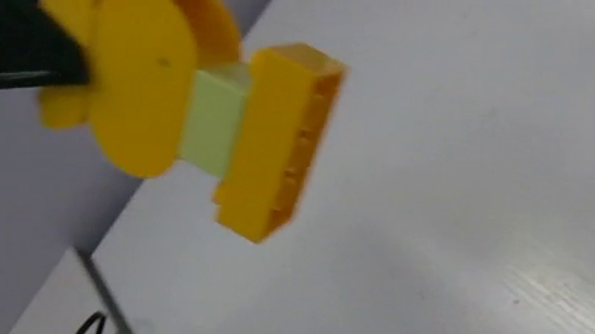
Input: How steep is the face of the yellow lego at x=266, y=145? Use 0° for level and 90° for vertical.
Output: 47 degrees
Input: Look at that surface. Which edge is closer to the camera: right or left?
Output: right
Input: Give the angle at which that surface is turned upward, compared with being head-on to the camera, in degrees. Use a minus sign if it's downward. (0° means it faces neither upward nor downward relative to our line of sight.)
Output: -12
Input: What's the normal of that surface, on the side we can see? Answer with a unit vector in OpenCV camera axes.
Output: (-0.36, 0.21, -0.91)
